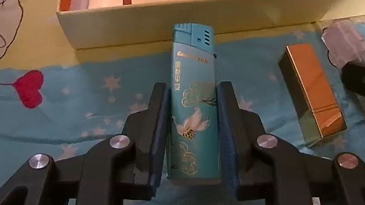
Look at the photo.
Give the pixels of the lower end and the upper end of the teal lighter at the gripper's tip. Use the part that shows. x=194, y=183 and x=194, y=23
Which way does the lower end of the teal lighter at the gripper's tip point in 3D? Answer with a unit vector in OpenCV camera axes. [-0.02, 0.91, -0.41]
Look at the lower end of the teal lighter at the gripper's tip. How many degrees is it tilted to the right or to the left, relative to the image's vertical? 0 degrees
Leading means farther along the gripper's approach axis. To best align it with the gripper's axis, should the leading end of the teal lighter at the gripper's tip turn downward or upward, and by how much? turn it 33 degrees down
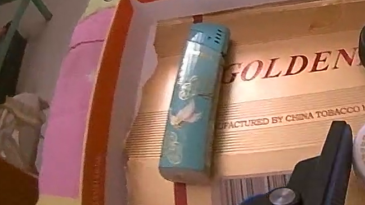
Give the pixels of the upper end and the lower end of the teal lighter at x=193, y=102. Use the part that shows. x=209, y=22 and x=184, y=183
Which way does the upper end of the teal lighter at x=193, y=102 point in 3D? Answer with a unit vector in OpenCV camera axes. [0.18, -0.87, 0.46]
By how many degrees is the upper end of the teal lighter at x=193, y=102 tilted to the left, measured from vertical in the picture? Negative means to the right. -9
